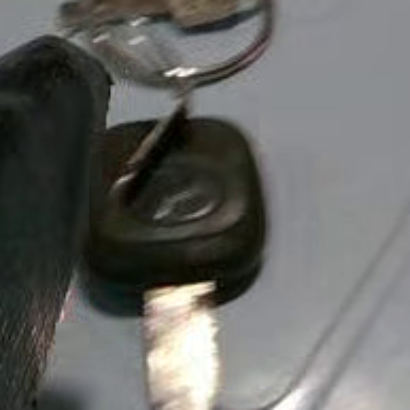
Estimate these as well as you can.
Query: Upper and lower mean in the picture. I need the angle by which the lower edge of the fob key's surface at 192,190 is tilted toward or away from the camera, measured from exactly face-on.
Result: 36 degrees toward.
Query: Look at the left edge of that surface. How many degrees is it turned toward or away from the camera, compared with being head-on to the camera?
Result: 4 degrees away.
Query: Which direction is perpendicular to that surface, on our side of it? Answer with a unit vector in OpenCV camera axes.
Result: [-0.04, -0.57, -0.82]
